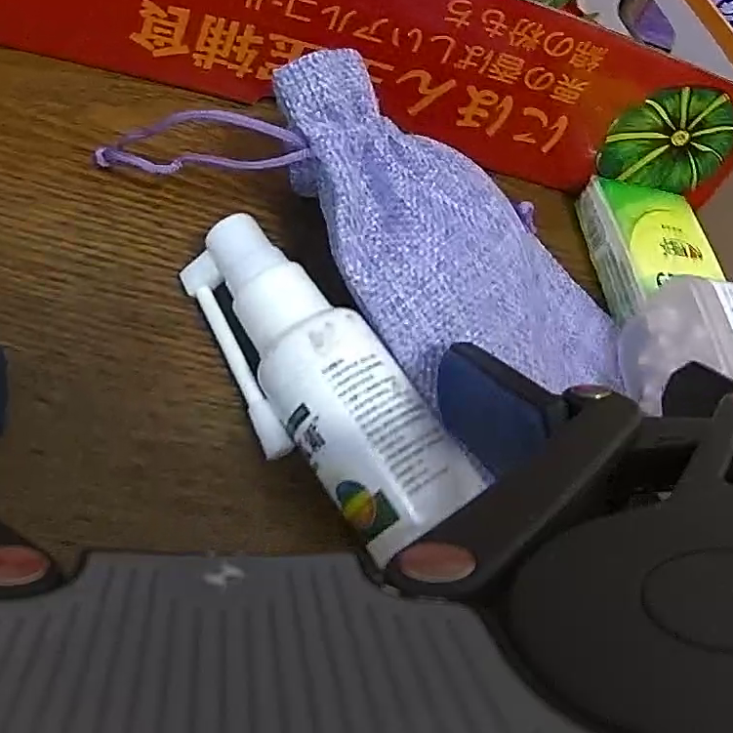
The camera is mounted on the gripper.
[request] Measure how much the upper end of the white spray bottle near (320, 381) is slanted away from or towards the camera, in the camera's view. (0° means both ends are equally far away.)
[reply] 25° away from the camera
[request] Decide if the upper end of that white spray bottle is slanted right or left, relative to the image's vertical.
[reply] left
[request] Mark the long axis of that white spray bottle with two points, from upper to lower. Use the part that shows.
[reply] (206, 232) and (435, 528)
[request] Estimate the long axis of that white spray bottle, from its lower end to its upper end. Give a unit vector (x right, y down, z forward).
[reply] x=-0.59, y=-0.72, z=0.37
